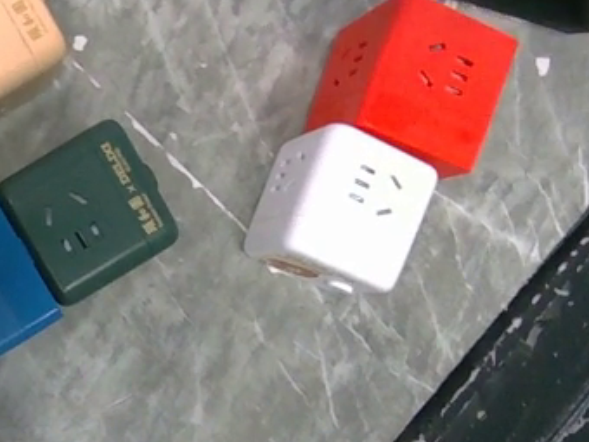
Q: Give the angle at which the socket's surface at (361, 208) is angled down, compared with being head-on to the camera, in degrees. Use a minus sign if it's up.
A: -4
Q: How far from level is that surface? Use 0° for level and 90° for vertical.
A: 2 degrees.
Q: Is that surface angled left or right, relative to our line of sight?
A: Right.
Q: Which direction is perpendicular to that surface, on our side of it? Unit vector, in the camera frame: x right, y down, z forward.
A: x=0.44, y=-0.05, z=-0.90
